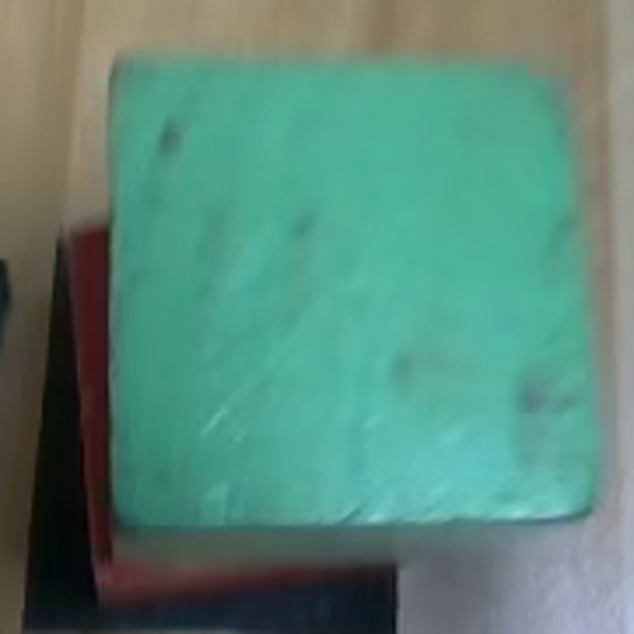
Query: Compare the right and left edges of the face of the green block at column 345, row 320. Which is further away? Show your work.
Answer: Normal (right, down, forward): x=0.13, y=-0.30, z=-0.94
Result: the right edge
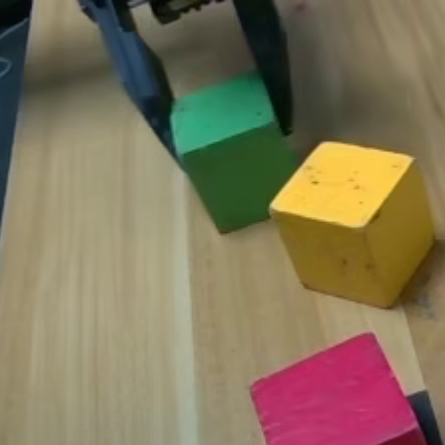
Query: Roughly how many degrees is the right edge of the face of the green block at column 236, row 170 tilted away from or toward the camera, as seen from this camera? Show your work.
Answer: Normal (right, down, forward): x=0.06, y=0.50, z=-0.87
Result: away from the camera by 5°
